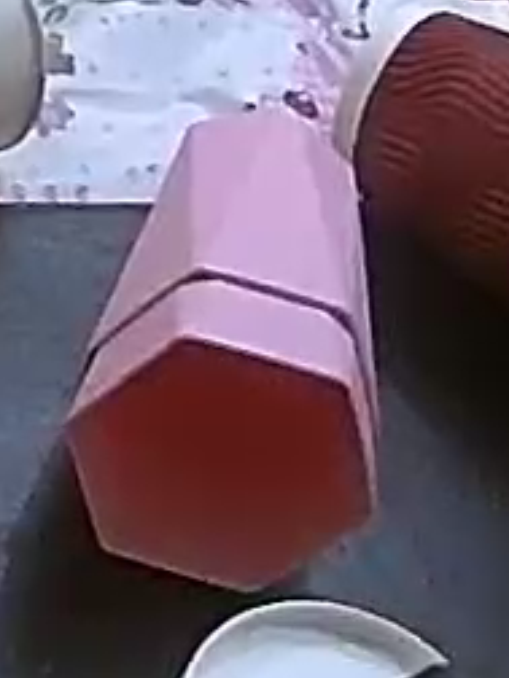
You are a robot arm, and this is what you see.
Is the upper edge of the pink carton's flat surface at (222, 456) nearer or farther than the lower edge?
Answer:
Nearer
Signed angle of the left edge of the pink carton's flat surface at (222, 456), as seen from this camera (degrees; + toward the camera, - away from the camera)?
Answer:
-5
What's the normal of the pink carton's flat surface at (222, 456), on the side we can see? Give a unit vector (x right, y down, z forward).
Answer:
x=-0.05, y=0.54, z=-0.84
